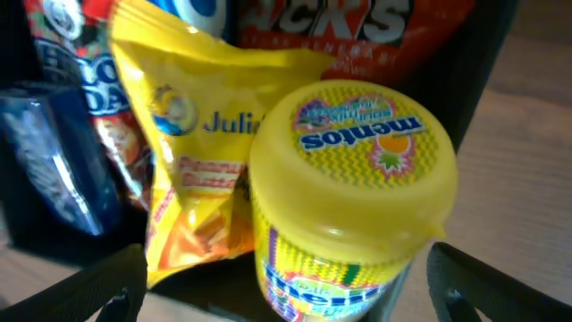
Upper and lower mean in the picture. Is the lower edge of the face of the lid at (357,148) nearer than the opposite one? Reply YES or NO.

YES

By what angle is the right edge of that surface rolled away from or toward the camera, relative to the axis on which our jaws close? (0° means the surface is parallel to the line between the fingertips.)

away by 1°

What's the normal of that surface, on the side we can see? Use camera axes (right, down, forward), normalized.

[0.03, -0.51, -0.86]

